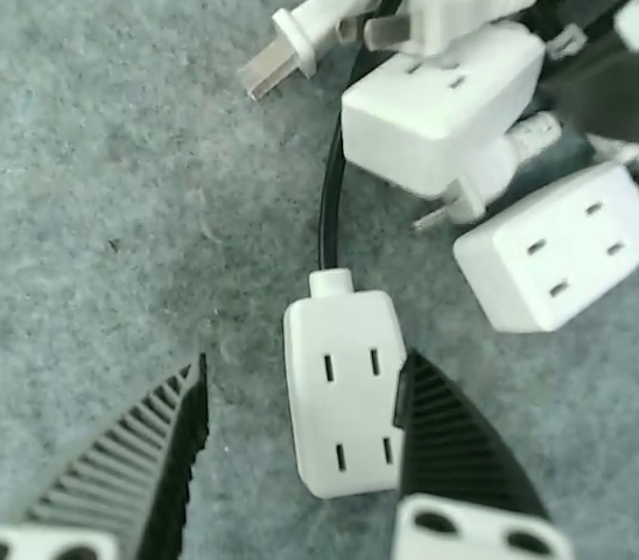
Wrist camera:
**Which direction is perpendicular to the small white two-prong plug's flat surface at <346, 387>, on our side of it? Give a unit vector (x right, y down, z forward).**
[0.16, -0.15, -0.98]

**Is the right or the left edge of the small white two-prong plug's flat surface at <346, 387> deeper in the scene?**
right

